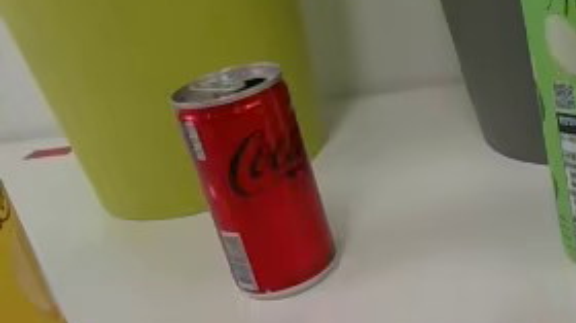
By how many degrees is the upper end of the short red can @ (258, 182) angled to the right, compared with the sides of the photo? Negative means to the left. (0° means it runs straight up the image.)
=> -18
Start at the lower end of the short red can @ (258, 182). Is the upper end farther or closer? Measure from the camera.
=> closer
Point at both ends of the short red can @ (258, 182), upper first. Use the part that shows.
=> (223, 70) and (294, 292)
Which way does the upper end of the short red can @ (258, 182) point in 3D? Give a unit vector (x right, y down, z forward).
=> [-0.26, -0.89, -0.36]
